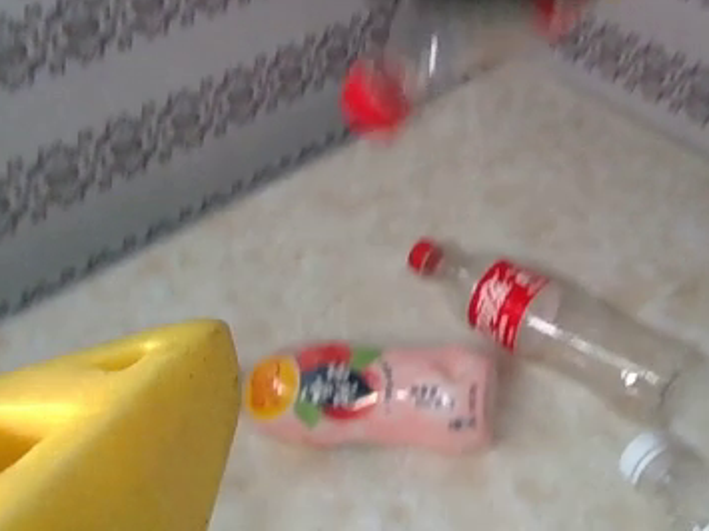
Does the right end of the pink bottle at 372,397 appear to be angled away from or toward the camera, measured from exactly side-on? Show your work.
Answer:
Ends: right 494,396; left 244,398
Axis, left to right (right, down, forward): (0.97, 0.01, -0.23)
Result: toward the camera
